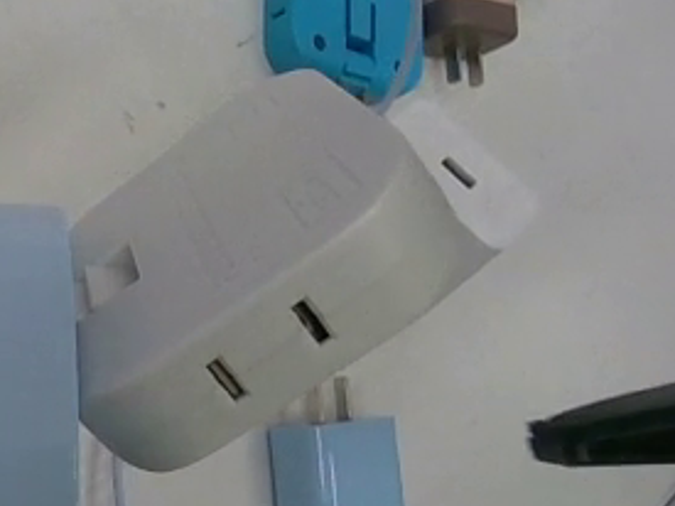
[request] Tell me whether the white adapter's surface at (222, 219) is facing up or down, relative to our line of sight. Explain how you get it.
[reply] Normal (right, down, forward): (-0.38, -0.55, -0.75)
Result: Up
